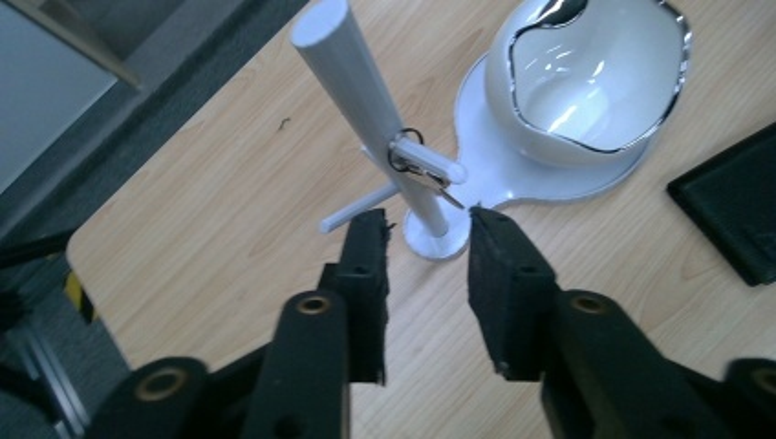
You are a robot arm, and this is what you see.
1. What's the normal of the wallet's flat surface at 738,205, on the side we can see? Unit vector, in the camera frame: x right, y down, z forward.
x=-0.23, y=-0.26, z=-0.94
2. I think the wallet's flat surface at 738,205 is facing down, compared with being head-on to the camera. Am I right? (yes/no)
no
